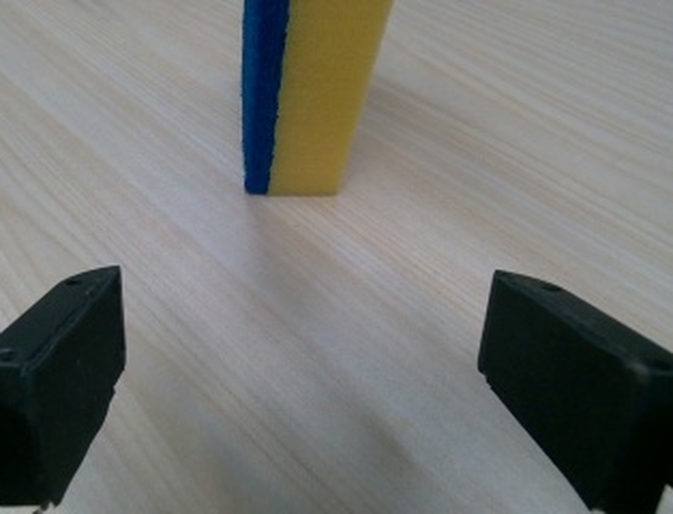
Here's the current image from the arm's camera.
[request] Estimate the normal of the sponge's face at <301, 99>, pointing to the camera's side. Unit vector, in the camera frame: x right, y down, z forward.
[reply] [0.11, 0.85, -0.52]
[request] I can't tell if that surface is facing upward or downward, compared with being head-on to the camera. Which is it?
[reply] down
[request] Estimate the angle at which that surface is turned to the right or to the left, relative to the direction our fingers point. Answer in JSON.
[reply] {"direction": "right", "degrees": 2}
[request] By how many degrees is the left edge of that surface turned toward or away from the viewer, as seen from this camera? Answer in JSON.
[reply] {"direction": "toward", "degrees": 6}
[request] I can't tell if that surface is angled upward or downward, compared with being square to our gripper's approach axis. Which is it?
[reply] down
